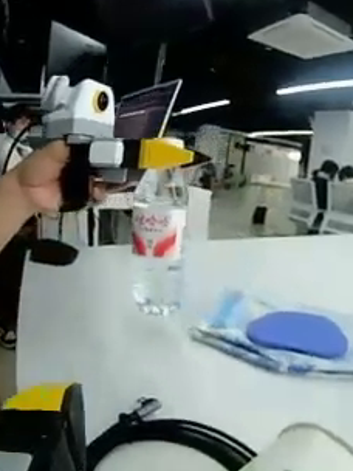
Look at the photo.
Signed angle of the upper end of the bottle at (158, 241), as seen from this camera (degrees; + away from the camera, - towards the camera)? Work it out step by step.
Ends: upper (163, 168); lower (156, 315)
Axis, lower to upper (right, down, forward): x=0.07, y=-0.96, z=-0.28
Result: -18
